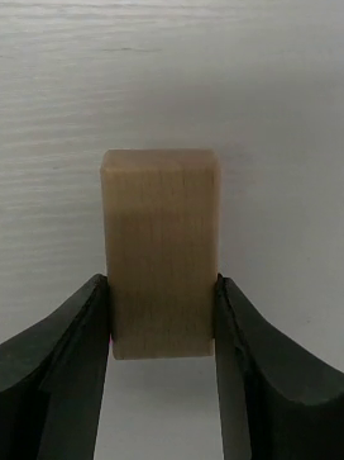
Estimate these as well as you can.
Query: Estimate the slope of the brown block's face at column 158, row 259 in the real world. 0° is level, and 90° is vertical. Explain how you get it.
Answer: Normal (right, down, forward): [0.06, 0.30, -0.95]
Up: [0.05, 0.35, -0.93]
Result: 4°.
